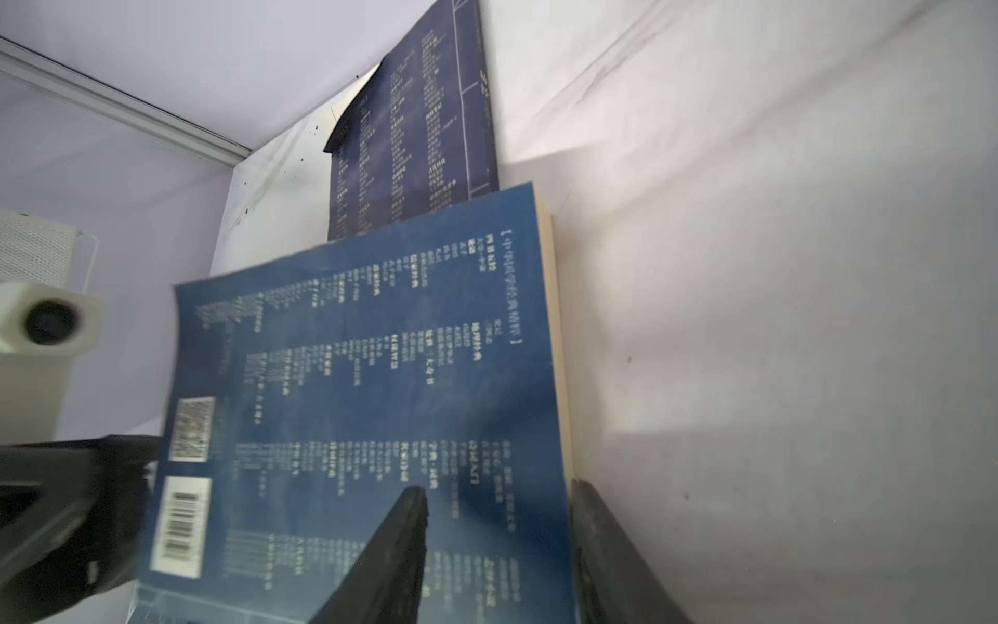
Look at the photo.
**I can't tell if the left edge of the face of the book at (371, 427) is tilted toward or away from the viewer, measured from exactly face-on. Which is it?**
away

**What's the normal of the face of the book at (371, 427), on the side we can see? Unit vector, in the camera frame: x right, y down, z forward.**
(-0.38, -0.18, -0.91)

